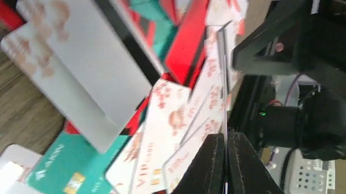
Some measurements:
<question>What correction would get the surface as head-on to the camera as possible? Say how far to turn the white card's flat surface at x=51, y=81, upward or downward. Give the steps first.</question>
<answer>Normal (right, down, forward): x=0.76, y=0.09, z=-0.64
Result: Turn it up by 4°</answer>
